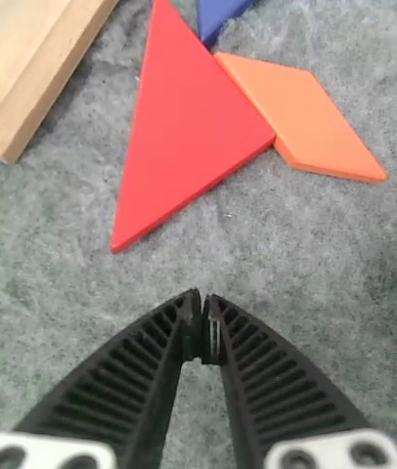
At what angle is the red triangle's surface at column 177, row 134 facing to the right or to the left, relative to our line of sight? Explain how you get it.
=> Normal (right, down, forward): (0.11, -0.19, -0.98)
Result: 5 degrees to the right
